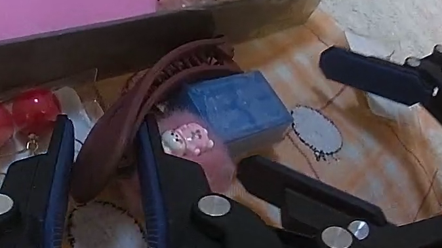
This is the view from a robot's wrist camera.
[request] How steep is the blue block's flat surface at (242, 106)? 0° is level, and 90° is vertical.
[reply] 2 deg
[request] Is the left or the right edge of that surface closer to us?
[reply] left
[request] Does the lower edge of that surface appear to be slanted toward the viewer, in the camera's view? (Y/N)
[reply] Y
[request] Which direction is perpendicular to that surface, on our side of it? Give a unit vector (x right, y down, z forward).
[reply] [0.44, -0.49, -0.76]
